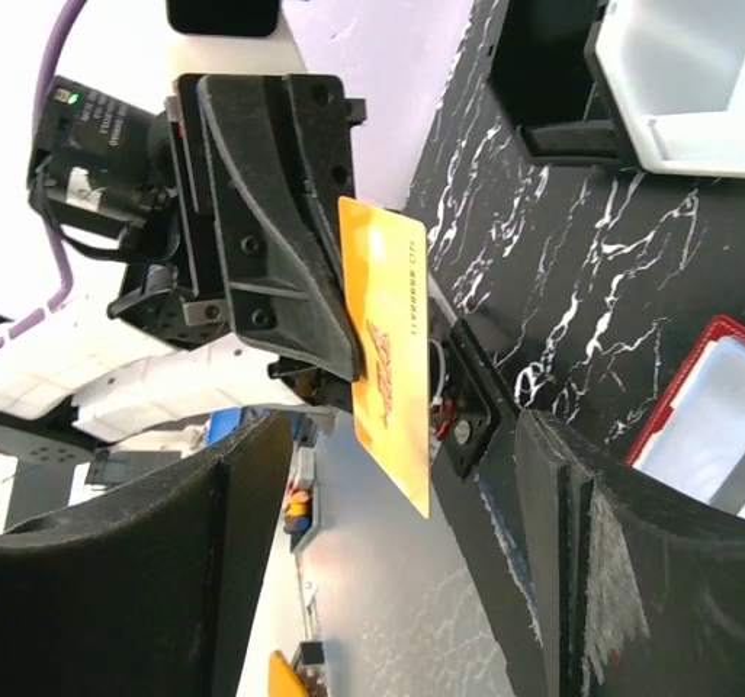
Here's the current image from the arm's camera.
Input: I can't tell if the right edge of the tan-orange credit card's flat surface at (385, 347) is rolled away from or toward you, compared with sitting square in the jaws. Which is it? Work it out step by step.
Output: Normal (right, down, forward): [-0.91, 0.19, -0.36]
Line between the fingertips: [1.00, 0.00, -0.08]
Result: toward me
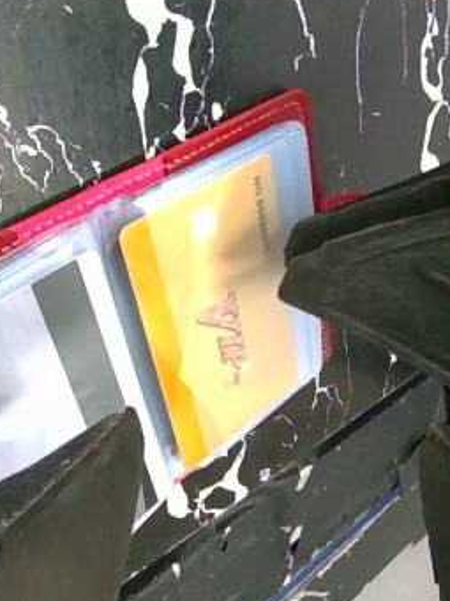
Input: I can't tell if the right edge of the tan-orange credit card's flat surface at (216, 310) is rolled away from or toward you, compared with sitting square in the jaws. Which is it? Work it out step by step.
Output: Normal (right, down, forward): [0.70, 0.30, -0.65]
Line between the fingertips: [1.00, 0.00, -0.09]
Result: away from me
